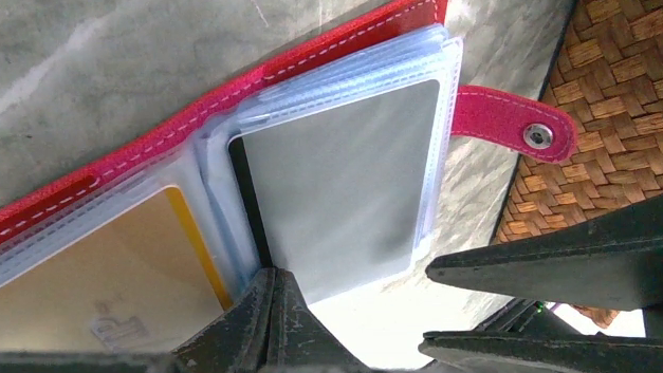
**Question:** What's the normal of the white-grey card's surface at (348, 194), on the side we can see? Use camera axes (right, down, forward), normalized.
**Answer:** [0.41, 0.63, -0.66]

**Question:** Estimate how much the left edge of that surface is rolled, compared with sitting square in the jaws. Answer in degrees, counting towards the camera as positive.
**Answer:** 22

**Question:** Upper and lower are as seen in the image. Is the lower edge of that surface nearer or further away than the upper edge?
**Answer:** Further away.

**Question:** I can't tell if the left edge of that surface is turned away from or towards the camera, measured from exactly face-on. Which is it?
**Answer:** Towards.

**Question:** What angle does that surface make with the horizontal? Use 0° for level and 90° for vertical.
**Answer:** 17°.

